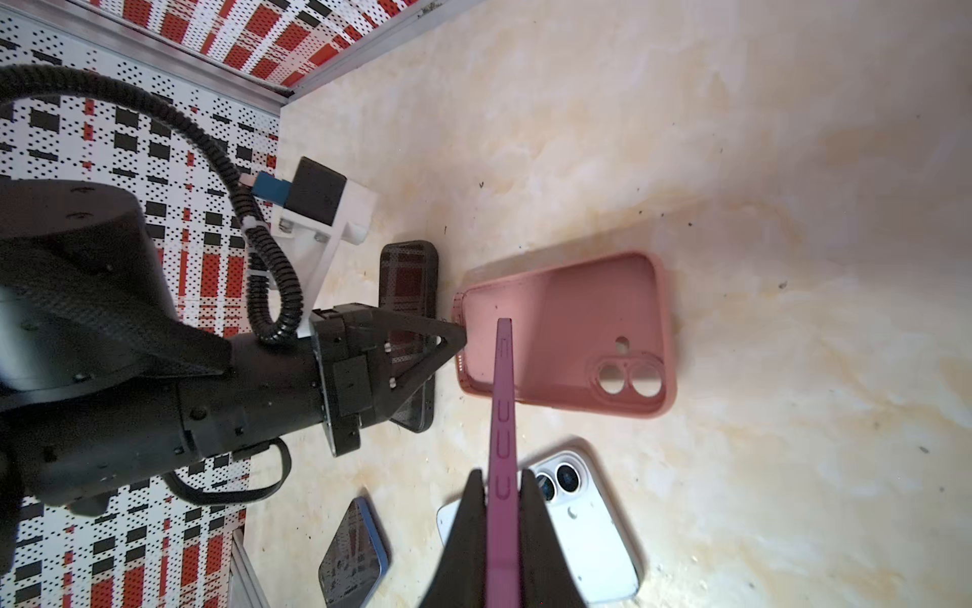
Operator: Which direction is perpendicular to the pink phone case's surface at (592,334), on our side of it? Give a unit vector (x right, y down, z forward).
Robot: (-0.68, -0.03, -0.73)
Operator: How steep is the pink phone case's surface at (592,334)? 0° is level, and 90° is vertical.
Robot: 2 degrees
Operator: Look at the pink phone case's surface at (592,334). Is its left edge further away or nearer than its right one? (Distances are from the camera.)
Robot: Further away
